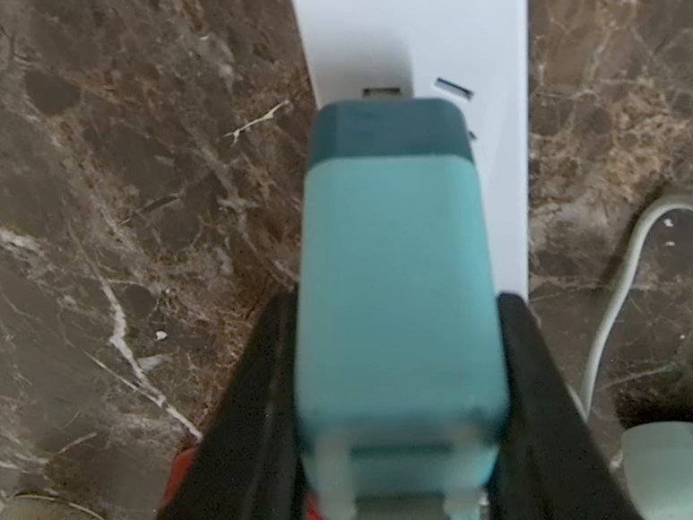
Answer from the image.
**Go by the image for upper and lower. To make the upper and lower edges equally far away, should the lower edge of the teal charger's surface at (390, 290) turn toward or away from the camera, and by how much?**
turn it away from the camera by 21°

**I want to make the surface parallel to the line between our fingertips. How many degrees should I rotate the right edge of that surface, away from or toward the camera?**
turn it away from the camera by 1°

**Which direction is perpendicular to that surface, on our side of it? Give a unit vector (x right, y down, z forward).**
[-0.07, -0.39, -0.92]

